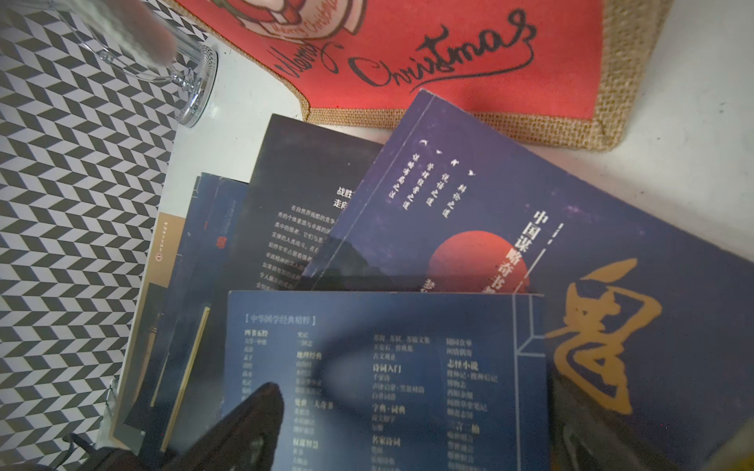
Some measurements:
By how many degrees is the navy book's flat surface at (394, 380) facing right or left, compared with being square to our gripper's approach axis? left by 15 degrees
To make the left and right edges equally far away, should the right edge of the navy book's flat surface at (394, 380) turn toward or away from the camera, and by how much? turn it away from the camera by 12 degrees
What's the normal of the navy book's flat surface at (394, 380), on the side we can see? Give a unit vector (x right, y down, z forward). [-0.26, -0.15, -0.96]
